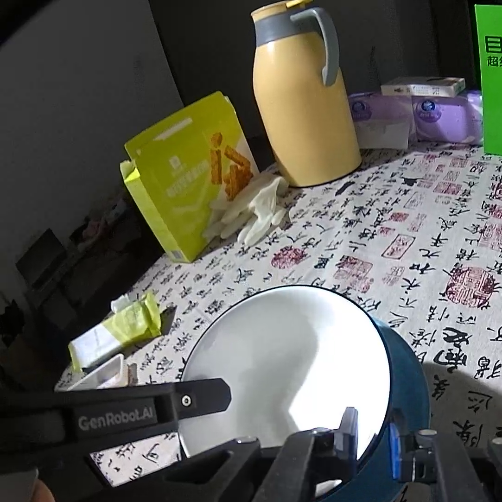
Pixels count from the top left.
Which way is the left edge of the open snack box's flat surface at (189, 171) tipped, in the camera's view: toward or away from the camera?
toward the camera
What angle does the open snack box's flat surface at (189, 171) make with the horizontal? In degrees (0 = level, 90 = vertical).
86°
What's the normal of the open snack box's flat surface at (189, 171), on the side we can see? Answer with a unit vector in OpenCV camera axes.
[0.73, -0.02, -0.69]
